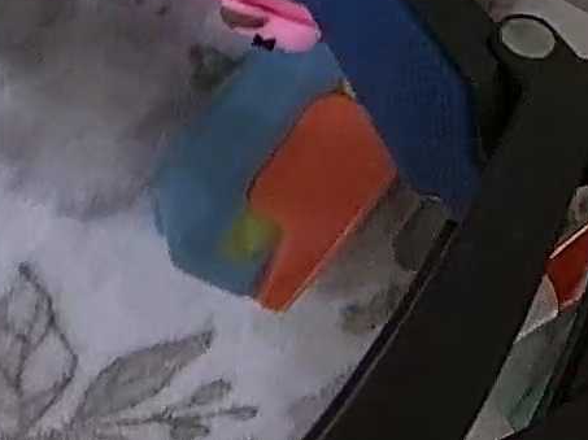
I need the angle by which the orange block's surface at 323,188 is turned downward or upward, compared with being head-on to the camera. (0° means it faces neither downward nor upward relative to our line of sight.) 24 deg down
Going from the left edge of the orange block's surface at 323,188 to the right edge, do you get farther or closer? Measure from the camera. farther
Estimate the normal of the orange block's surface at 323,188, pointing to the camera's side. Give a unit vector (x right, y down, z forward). (0.30, 0.43, -0.85)
